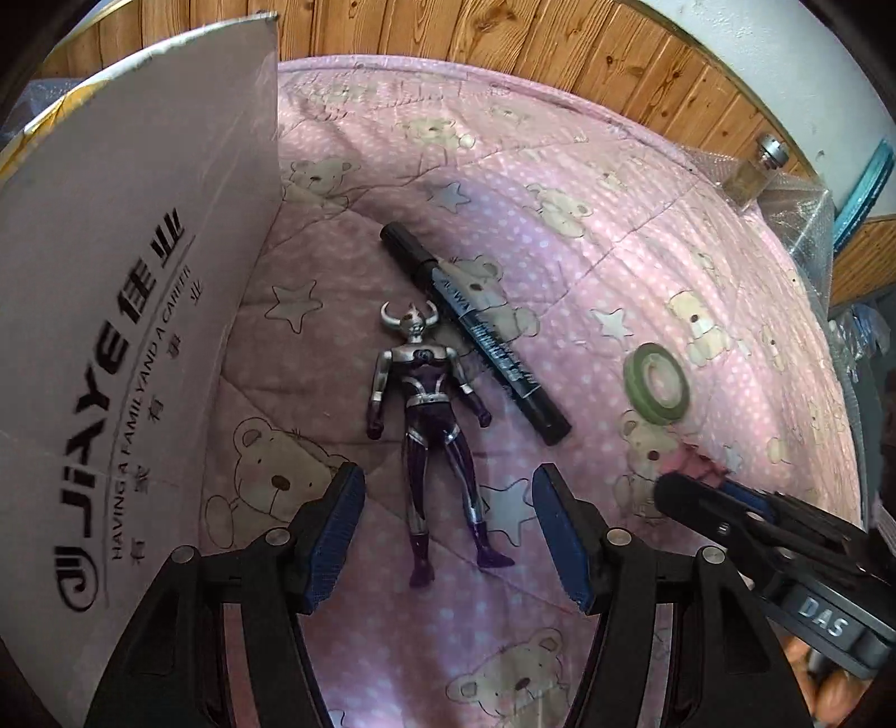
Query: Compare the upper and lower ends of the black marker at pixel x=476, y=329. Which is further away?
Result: upper
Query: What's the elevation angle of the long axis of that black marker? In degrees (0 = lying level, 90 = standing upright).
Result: 0 degrees
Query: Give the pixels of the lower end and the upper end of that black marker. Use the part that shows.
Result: x=564, y=437 and x=384, y=226
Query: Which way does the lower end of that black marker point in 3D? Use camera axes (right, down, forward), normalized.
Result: (0.61, 0.76, -0.24)
